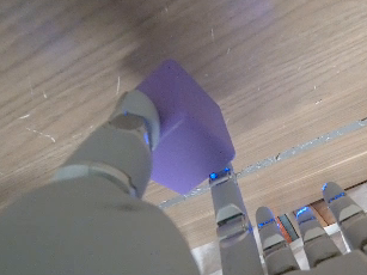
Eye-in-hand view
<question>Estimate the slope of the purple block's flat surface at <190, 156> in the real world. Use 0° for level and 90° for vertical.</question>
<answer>20 degrees</answer>
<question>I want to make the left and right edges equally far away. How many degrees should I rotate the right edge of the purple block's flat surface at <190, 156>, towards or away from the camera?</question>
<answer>turn it 10 degrees towards the camera</answer>
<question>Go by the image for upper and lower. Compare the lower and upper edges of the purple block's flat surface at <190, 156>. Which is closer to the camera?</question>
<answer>upper</answer>
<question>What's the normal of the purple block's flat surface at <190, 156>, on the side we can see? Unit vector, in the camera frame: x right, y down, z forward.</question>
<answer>(0.11, 0.59, -0.80)</answer>
